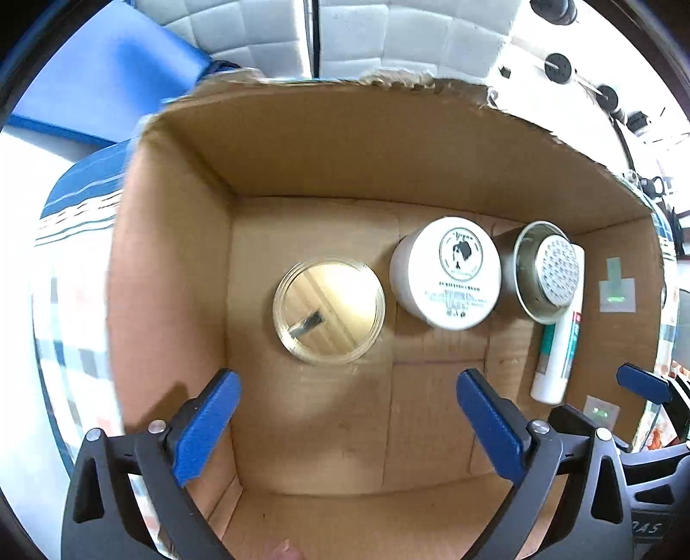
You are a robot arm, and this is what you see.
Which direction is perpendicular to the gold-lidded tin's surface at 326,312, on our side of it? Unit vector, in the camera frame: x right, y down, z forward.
x=0.07, y=0.03, z=-1.00
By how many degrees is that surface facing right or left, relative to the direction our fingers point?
Right by 4°
